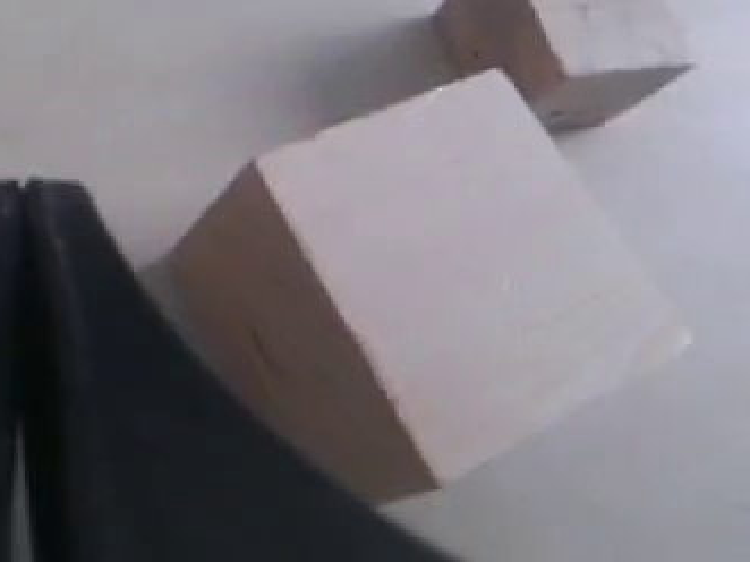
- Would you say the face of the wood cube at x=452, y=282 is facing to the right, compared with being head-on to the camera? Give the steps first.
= Normal (right, down, forward): (0.42, -0.29, -0.86)
Result: yes
